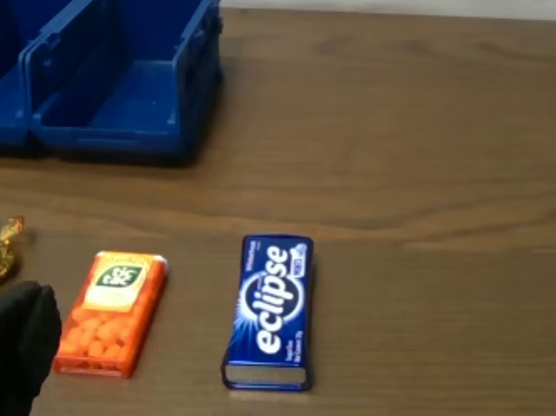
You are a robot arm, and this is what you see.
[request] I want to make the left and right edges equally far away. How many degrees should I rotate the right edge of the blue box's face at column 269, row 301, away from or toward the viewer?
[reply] turn it 3 deg away from the viewer
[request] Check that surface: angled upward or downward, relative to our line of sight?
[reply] up
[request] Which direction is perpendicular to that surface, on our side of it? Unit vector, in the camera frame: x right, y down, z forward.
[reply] (-0.02, -0.71, -0.71)
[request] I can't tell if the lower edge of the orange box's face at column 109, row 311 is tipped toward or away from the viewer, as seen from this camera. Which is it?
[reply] toward
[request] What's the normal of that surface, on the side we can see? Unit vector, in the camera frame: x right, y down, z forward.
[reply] (-0.02, -0.66, -0.75)
